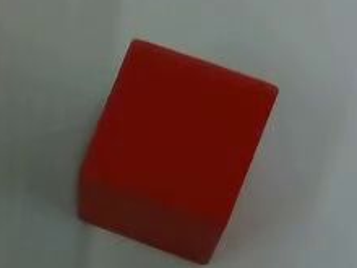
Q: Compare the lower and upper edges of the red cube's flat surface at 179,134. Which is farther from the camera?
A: the upper edge
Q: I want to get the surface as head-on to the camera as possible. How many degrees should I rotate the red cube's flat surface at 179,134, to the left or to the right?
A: turn it to the left by 6°
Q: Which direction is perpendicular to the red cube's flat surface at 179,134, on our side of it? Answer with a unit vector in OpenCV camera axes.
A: x=0.10, y=-0.36, z=-0.93
